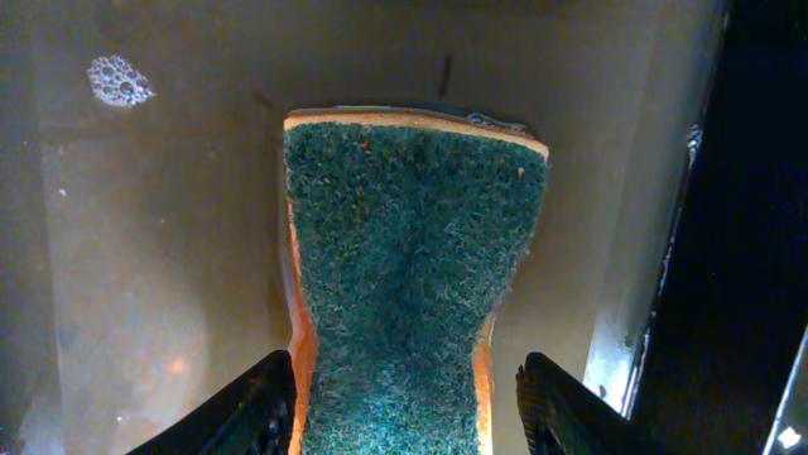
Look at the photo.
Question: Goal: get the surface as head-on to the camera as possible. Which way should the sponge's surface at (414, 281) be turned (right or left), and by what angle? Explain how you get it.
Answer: Normal (right, down, forward): (0.06, 0.18, -0.98)
Result: Turn it 5 deg left.

